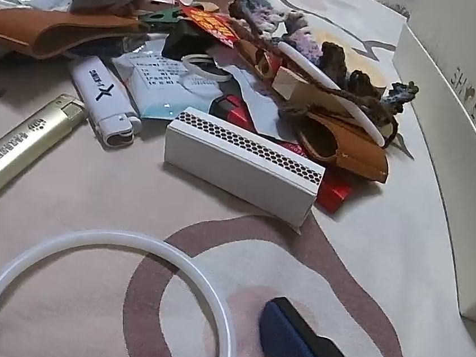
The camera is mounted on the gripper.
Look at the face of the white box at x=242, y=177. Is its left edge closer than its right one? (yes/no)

No.

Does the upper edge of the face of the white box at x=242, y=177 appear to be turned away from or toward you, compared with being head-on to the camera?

Toward.

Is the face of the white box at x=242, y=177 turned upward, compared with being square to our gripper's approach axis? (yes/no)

No.

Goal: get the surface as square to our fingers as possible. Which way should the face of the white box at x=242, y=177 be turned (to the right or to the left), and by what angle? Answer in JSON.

{"turn": "right", "degrees": 40}

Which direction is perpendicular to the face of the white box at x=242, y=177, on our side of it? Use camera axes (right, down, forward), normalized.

x=-0.37, y=0.50, z=-0.78

